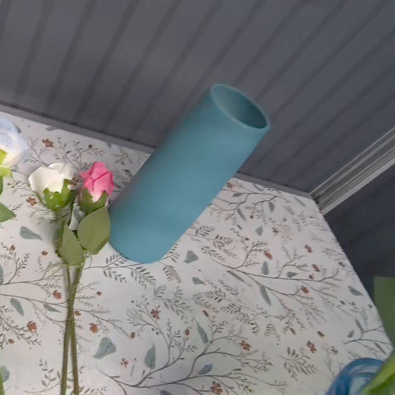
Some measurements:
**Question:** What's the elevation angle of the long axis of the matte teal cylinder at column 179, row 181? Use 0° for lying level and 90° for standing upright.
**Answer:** 86 degrees

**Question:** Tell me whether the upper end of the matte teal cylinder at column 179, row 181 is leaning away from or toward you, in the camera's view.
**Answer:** toward

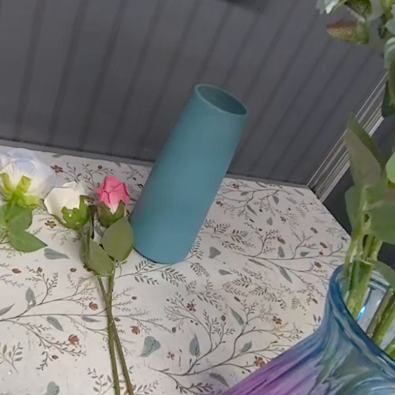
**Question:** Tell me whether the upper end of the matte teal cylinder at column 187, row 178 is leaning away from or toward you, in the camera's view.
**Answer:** toward

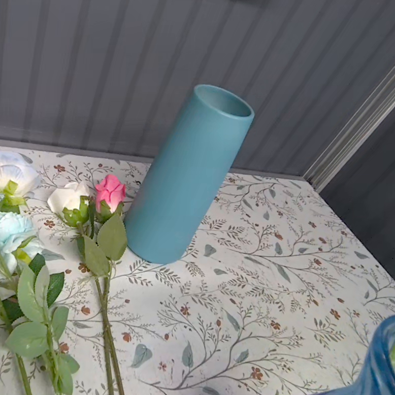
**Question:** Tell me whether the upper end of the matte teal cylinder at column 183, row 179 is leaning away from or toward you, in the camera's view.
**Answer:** toward

